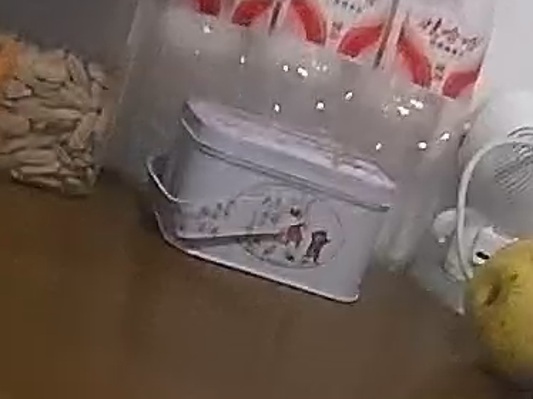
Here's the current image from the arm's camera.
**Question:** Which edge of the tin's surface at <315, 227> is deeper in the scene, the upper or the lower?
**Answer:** The lower edge.

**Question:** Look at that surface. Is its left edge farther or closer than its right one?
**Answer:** Closer.

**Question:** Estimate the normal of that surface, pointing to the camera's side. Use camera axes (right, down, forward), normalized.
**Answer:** (0.25, 0.23, -0.94)

